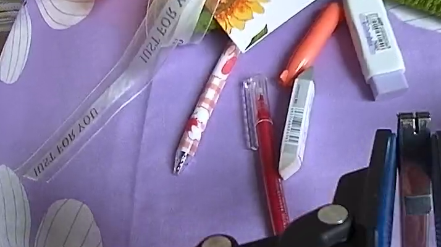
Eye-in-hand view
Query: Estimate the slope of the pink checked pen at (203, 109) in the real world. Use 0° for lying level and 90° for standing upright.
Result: 1 degree
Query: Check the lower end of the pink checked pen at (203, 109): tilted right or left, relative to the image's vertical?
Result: left
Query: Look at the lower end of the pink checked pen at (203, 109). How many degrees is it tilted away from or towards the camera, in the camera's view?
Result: towards by 16 degrees
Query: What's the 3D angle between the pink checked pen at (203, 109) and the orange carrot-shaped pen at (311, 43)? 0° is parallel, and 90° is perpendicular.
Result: 12 degrees
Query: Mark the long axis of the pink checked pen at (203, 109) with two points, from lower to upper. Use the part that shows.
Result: (176, 174) and (234, 45)
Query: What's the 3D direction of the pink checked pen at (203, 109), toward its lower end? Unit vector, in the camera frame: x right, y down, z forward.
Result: x=-0.40, y=0.88, z=-0.25
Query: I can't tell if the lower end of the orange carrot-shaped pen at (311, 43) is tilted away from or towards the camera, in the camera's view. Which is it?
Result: towards
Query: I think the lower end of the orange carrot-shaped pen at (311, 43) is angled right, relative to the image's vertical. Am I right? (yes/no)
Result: no
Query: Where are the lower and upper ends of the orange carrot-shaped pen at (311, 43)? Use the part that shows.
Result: (282, 85) and (342, 2)
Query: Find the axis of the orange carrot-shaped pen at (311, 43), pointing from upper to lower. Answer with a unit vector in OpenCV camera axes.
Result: x=-0.58, y=0.80, z=-0.15
